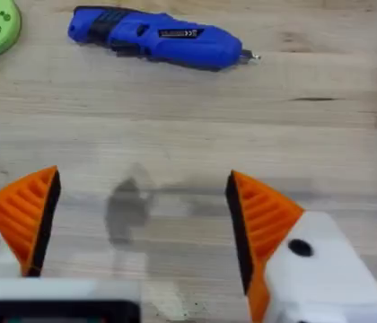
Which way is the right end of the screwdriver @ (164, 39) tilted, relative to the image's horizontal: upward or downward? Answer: down
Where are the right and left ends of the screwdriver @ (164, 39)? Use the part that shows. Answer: (259, 58) and (69, 19)
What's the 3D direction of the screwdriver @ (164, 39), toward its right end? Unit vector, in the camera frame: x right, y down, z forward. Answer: x=0.97, y=0.24, z=0.04
